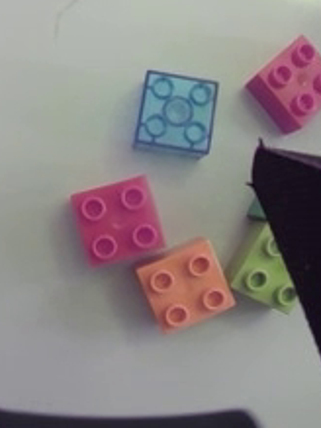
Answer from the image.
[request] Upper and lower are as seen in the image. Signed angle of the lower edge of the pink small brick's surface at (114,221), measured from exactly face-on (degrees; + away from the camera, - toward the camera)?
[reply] 2
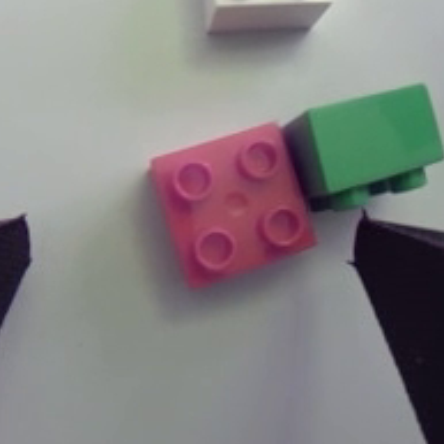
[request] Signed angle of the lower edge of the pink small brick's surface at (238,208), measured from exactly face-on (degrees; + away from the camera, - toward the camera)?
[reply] 1
